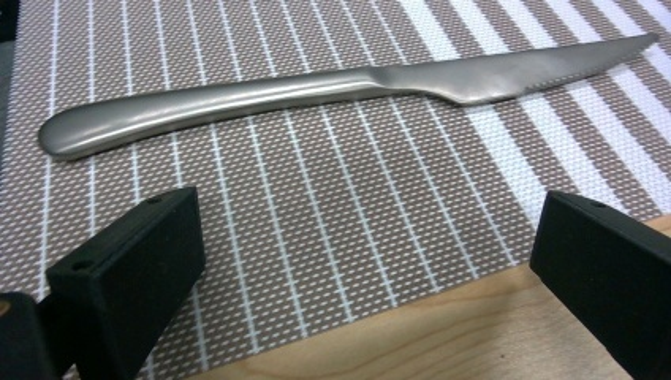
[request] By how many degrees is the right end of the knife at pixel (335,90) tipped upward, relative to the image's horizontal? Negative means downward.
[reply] 6
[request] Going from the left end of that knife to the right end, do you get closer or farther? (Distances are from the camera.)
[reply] Farther.
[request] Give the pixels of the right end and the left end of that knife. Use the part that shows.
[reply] (655,54) and (32,125)
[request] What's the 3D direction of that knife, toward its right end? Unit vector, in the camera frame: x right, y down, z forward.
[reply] (0.98, -0.15, 0.14)
